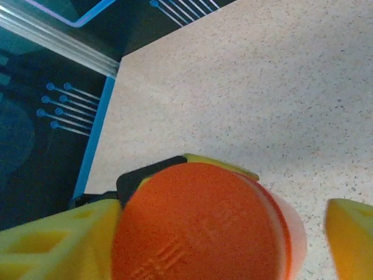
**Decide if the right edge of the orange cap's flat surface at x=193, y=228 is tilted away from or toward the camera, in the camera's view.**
Toward.

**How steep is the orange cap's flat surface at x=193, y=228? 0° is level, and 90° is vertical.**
28°.

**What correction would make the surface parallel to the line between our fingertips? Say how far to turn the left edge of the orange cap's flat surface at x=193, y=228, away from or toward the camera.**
Turn it toward the camera by 11°.

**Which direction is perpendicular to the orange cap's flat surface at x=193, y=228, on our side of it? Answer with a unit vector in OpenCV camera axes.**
x=-0.31, y=-0.32, z=-0.89

